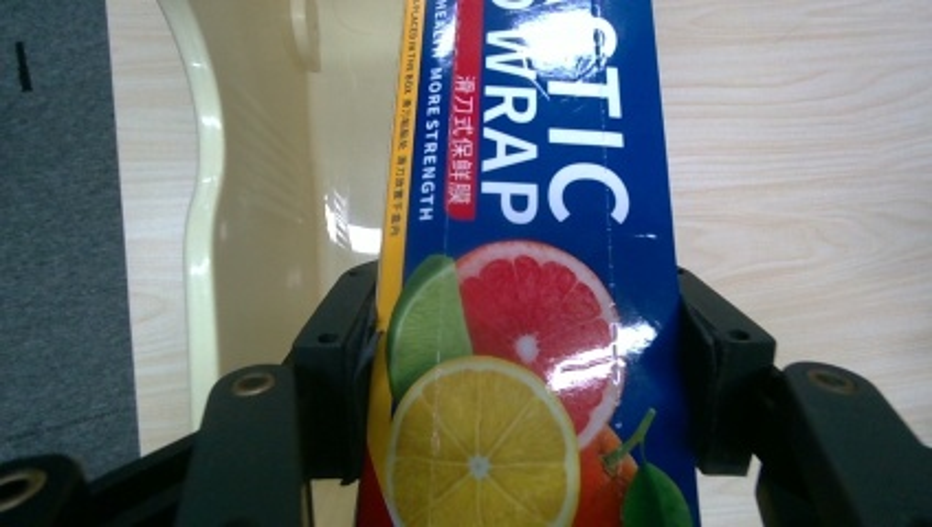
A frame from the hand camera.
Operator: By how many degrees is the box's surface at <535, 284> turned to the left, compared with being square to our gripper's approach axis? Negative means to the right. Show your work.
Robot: Normal (right, down, forward): [0.04, -0.30, -0.95]
Fingers: [0.00, -0.30, 0.95]
Result: -3
